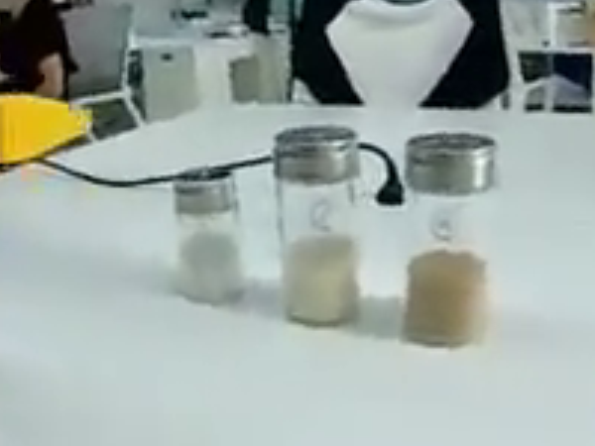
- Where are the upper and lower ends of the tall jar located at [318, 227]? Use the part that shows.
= [315, 127] and [322, 326]
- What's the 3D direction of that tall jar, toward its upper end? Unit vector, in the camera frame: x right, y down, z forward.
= [-0.04, -0.94, -0.33]
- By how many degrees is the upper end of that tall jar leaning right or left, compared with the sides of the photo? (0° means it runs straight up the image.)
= left by 2°
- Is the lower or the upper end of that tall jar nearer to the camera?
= the upper end
